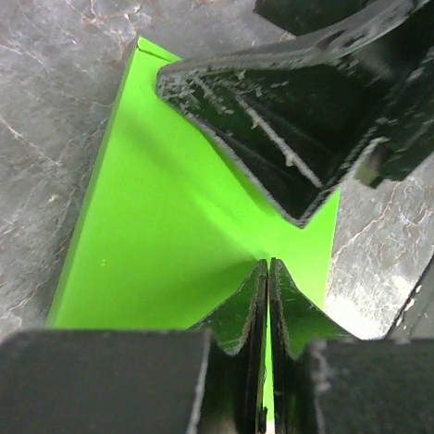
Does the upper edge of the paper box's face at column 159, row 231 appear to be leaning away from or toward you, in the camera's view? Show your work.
Normal (right, down, forward): [0.28, -0.19, -0.94]
Result: Away.
